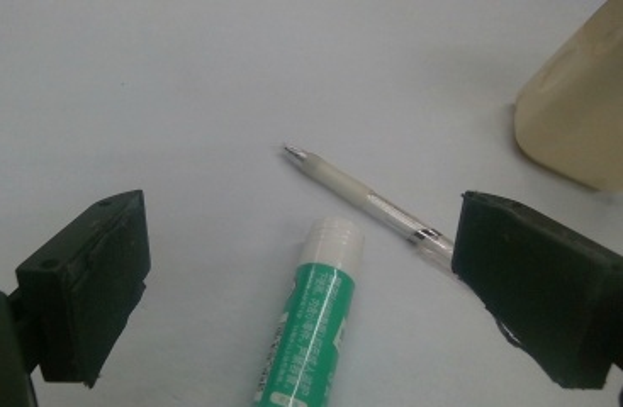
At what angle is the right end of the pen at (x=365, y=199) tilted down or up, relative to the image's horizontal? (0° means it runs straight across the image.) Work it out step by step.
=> Ends: right (x=457, y=259); left (x=283, y=147)
Result: 33° down
